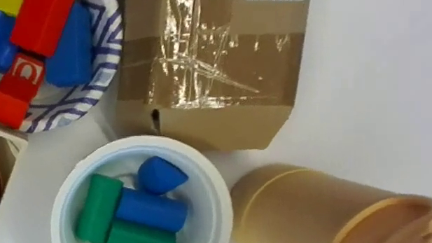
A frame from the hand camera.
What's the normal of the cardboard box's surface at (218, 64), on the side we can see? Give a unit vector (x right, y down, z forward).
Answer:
(0.40, 0.08, -0.91)
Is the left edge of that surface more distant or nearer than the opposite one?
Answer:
Nearer.
